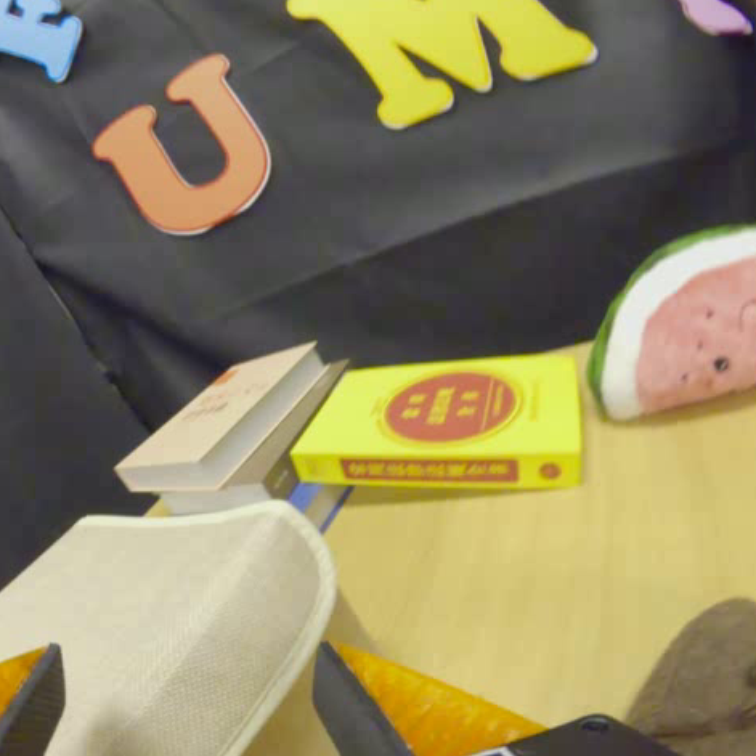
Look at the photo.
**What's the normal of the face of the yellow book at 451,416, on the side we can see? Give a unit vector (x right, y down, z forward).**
[-0.24, -0.85, -0.47]

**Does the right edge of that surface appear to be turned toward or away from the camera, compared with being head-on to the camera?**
toward the camera

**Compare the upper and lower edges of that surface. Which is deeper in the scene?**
the upper edge

